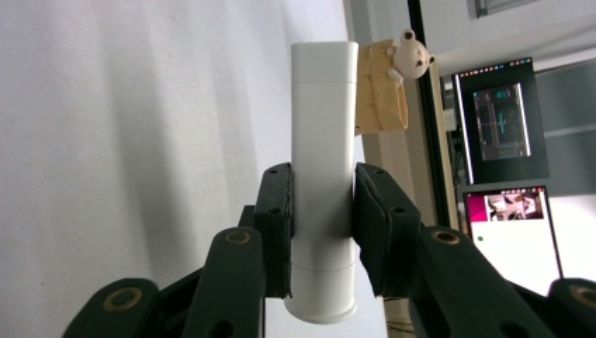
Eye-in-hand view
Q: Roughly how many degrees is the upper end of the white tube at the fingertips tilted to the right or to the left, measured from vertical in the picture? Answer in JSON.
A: {"direction": "none", "degrees": 0}
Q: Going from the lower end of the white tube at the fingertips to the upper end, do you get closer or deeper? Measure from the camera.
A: Closer.
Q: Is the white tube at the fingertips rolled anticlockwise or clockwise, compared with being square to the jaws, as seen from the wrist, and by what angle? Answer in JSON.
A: {"direction": "anticlockwise", "degrees": 2}
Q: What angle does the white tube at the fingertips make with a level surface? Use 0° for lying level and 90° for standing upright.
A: 11°.
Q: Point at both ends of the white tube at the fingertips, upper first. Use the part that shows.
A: column 322, row 43 and column 324, row 323
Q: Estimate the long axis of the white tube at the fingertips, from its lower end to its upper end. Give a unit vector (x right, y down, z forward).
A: x=-0.02, y=-0.98, z=-0.19
